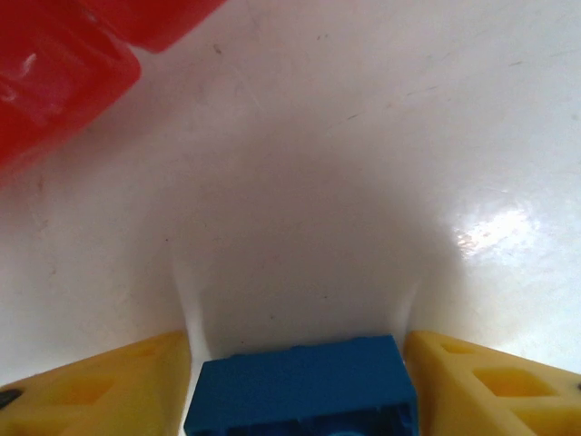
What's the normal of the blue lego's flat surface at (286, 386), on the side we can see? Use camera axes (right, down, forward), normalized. x=-0.16, y=-0.95, z=-0.28
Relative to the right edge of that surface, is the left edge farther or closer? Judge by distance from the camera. Farther
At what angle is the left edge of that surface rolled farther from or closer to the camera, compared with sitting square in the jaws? 8° farther from the camera
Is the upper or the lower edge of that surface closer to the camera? The lower edge
